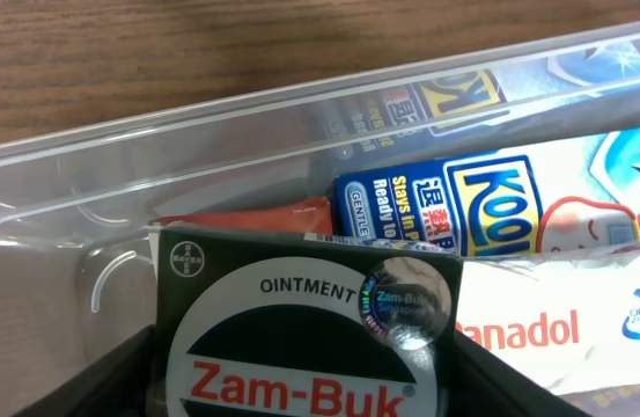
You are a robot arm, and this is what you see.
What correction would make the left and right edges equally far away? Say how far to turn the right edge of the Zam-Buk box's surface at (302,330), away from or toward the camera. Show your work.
Normal (right, down, forward): [0.00, 0.00, -1.00]
Result: Turn it 3 degrees away from the camera
